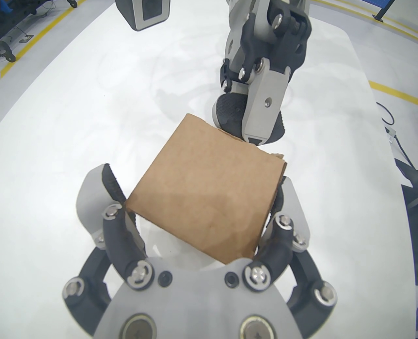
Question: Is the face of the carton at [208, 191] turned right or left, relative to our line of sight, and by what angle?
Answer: Right by 7°.

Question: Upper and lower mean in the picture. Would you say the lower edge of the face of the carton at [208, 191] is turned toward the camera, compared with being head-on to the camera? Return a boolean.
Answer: True

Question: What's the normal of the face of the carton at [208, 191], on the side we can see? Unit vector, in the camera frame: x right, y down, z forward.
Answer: [0.11, -0.42, -0.90]

